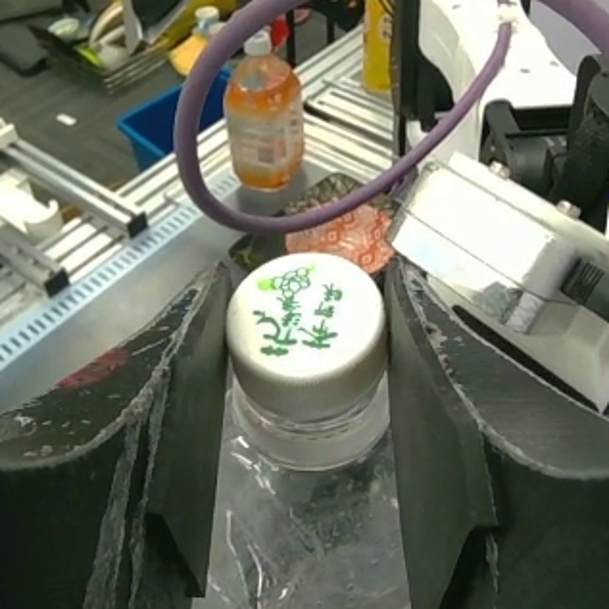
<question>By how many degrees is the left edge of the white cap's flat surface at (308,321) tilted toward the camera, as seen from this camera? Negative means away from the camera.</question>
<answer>-7</answer>
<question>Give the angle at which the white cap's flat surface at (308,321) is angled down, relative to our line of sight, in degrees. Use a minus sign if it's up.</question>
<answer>-33</answer>
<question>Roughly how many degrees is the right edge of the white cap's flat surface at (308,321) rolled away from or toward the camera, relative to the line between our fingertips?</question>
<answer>5° toward.</answer>
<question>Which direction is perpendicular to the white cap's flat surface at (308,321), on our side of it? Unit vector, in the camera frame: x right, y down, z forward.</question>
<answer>[-0.10, -0.57, -0.82]</answer>
